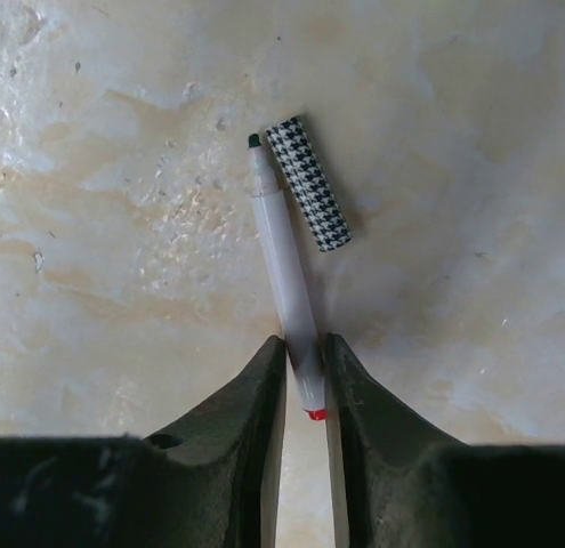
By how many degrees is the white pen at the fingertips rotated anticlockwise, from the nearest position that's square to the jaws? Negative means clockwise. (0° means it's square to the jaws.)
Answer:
13
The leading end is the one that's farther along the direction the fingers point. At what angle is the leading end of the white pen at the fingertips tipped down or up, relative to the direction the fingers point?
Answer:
up by 60 deg
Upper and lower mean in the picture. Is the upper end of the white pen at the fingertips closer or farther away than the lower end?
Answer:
closer
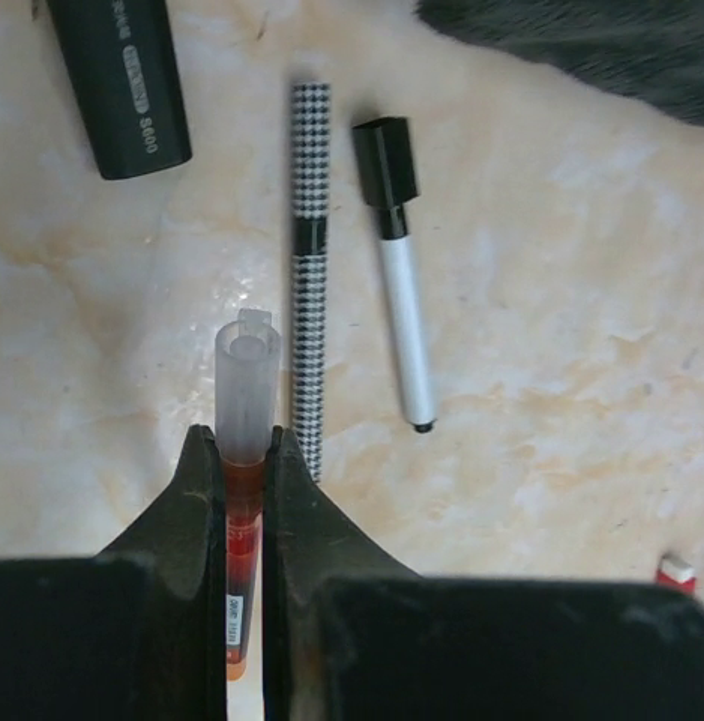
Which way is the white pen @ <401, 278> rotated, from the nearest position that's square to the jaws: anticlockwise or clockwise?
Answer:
anticlockwise
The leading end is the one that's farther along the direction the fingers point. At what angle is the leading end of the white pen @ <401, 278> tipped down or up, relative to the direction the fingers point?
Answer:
up by 68 deg
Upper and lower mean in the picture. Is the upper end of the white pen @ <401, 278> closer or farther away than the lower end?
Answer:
closer
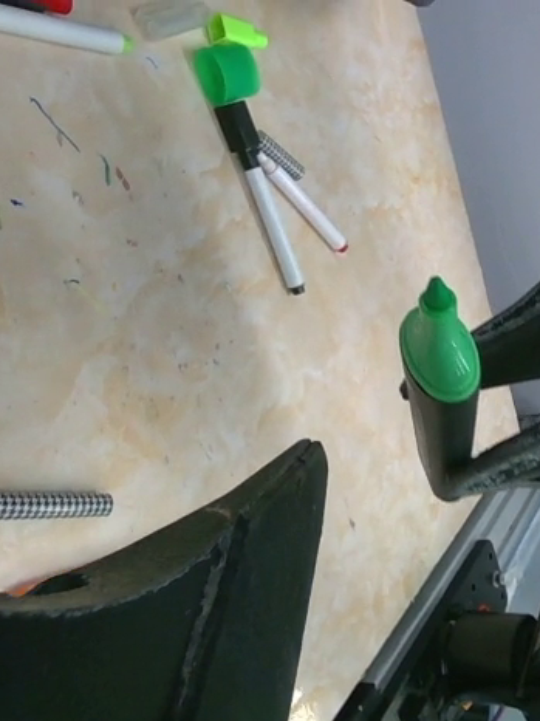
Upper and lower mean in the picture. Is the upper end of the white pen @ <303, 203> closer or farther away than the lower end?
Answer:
closer
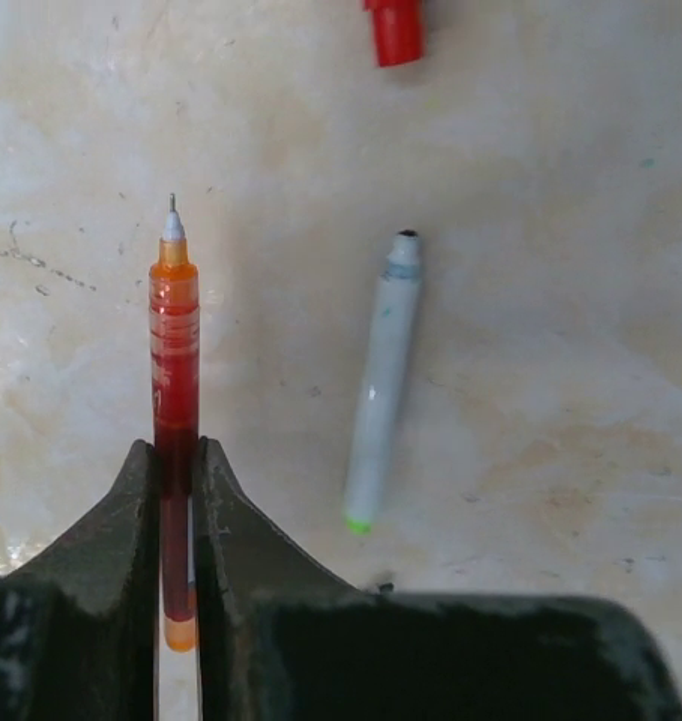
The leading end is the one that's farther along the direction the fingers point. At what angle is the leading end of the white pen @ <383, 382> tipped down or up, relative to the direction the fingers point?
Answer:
up by 68 deg
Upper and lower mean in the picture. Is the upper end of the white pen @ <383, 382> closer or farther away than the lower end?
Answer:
closer
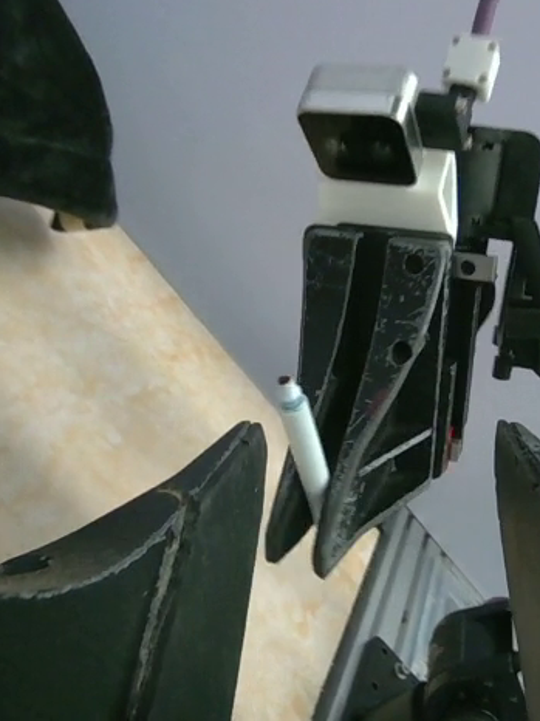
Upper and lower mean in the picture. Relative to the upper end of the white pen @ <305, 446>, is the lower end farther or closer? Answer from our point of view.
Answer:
farther
